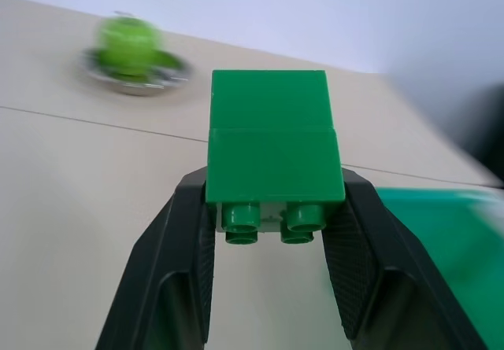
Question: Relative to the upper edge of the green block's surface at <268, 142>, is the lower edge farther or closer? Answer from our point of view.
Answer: Closer.

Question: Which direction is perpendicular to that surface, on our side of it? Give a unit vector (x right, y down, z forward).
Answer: [0.01, -0.34, -0.94]

